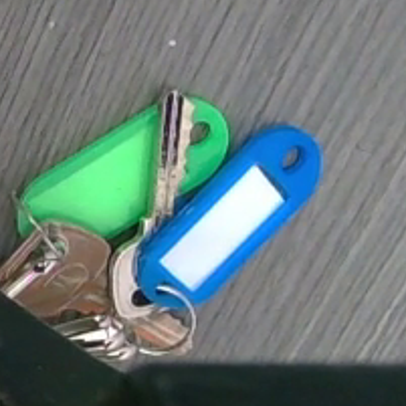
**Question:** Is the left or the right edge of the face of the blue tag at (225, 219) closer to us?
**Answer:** The left edge

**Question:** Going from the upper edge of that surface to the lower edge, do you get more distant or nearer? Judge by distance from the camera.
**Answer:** More distant

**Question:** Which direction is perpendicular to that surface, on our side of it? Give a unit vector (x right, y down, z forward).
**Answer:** x=0.50, y=0.40, z=-0.77

